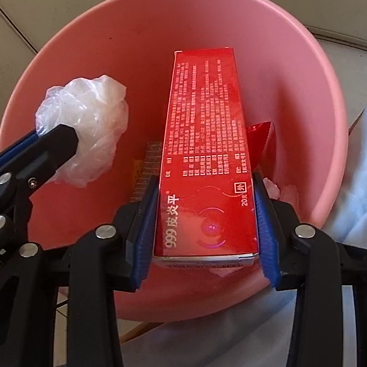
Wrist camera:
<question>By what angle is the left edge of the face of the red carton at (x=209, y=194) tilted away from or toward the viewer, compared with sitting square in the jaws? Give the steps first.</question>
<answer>Normal (right, down, forward): (-0.18, -0.41, -0.89)
Line between the fingertips: (1.00, 0.01, -0.07)
Result: 7° away</answer>
